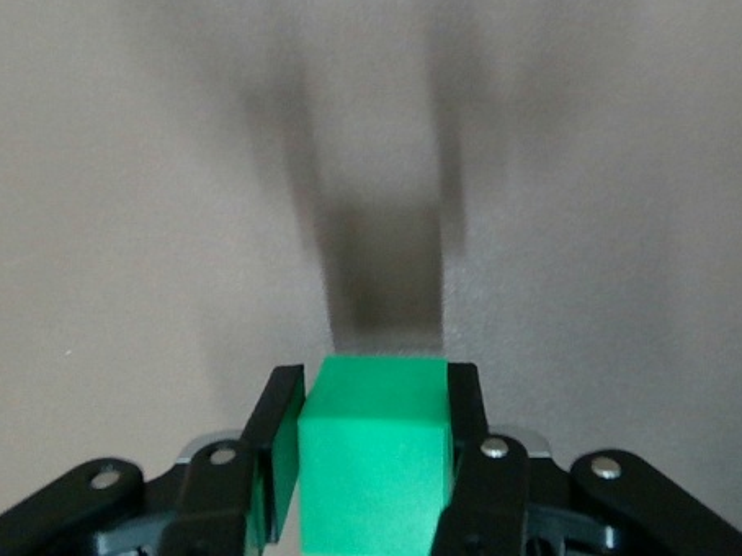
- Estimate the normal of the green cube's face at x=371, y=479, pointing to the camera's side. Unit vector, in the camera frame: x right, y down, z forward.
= x=-0.16, y=0.25, z=-0.95
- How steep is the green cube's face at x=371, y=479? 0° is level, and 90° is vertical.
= 13 degrees
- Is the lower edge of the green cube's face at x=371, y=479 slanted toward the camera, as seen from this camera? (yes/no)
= no
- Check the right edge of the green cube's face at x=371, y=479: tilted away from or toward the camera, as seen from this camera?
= toward the camera
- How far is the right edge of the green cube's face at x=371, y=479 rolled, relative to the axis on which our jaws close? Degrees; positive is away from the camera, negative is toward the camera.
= -6
